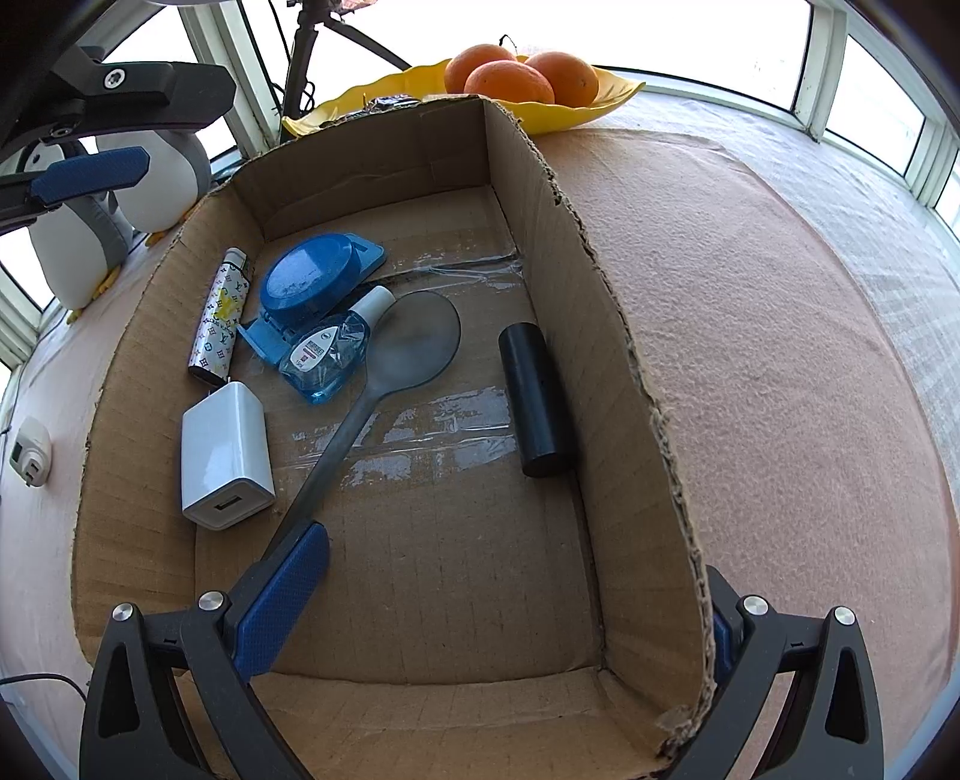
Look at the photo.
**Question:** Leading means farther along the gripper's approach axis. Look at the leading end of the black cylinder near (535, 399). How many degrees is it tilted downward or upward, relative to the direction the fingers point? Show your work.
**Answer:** Ends: upper (516, 323); lower (553, 476)
Axis, lower to upper (right, down, forward): [-0.13, -0.82, 0.55]
Fingers: [0.00, -0.19, 0.98]
Result: 45 deg upward

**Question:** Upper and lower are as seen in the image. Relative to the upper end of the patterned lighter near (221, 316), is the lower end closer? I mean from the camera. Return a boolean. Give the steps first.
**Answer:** Ends: lower (205, 384); upper (242, 250)
Axis, upper to lower (right, down, forward): [0.16, 0.88, -0.44]
Result: true

